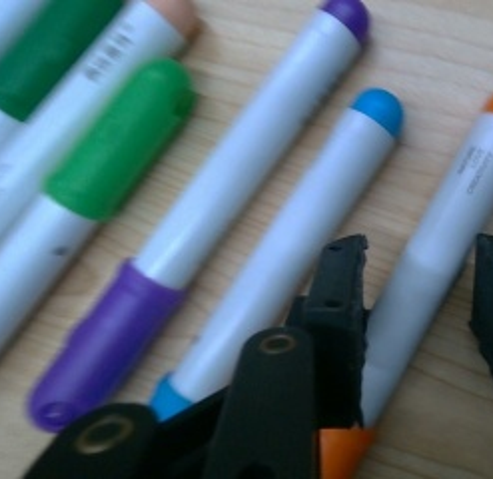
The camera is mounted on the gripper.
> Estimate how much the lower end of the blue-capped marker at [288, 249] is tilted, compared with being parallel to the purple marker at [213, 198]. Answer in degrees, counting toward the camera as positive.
1
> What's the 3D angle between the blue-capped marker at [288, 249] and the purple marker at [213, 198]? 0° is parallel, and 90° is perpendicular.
1 deg
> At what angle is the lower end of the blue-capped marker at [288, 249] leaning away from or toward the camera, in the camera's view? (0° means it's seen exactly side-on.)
5 deg away
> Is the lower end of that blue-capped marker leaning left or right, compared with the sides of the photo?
Left
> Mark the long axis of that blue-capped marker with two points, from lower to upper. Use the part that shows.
[168, 421] and [395, 97]
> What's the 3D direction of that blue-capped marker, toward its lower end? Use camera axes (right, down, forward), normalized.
(-0.56, 0.82, 0.11)
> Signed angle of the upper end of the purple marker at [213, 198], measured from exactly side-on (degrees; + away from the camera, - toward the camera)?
-7
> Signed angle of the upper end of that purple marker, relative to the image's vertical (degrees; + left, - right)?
-37
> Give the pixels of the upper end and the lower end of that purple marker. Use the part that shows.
[360, 2] and [43, 428]
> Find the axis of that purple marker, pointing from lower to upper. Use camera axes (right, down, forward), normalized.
(0.57, -0.81, -0.13)
